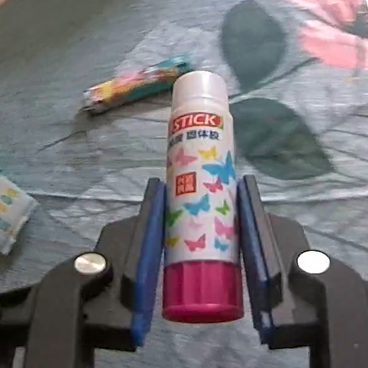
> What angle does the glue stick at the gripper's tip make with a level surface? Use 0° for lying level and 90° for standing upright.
5°
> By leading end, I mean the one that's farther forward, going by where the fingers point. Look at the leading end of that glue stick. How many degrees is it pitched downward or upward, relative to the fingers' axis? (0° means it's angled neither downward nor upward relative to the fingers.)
37° upward
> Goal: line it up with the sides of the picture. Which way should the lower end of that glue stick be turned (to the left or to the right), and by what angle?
0°
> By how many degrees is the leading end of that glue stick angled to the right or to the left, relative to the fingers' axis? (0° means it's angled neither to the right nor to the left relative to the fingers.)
0°
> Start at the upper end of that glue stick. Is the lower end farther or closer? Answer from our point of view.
Closer
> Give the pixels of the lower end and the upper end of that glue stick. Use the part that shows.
(203, 323) and (202, 70)
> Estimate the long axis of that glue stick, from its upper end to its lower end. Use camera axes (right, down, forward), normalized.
[-0.02, 0.91, -0.42]
